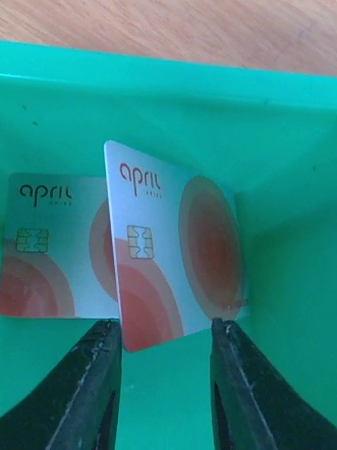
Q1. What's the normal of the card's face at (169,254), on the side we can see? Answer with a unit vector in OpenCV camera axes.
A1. [0.85, -0.23, -0.48]

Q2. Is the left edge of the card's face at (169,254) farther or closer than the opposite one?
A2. Closer

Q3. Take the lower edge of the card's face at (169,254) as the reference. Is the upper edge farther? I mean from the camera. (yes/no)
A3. Yes

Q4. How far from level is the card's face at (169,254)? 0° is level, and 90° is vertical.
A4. 48 deg

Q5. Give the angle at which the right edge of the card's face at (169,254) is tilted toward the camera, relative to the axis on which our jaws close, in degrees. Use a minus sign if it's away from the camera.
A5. -58

